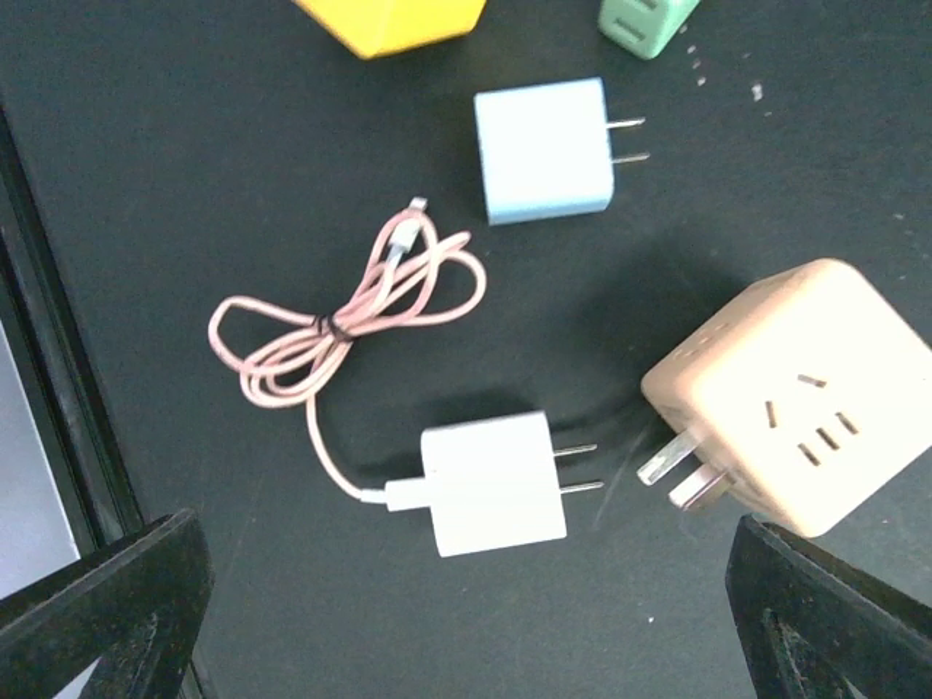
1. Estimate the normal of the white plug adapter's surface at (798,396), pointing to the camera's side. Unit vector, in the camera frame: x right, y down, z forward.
(-0.08, -0.05, -1.00)
